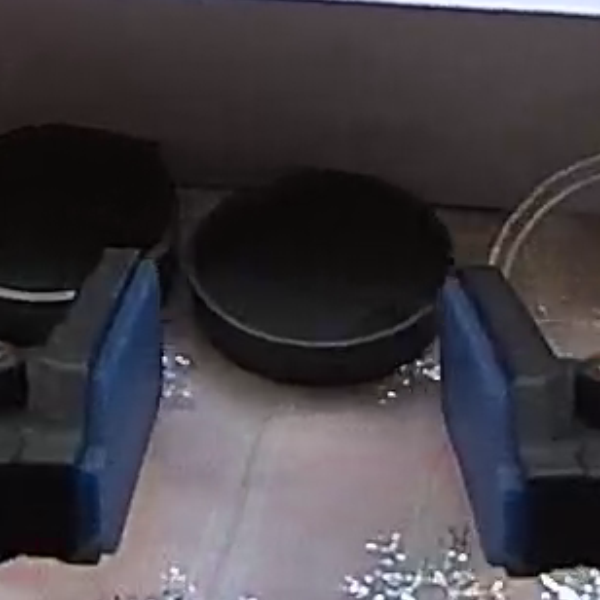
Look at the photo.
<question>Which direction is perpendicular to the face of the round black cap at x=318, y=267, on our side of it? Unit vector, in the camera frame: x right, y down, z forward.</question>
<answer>(0.02, -0.66, -0.75)</answer>
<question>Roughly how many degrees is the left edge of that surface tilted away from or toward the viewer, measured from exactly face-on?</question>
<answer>toward the viewer by 3°</answer>
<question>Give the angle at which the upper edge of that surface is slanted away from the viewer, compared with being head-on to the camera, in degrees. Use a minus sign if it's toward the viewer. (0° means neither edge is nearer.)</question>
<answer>43</answer>
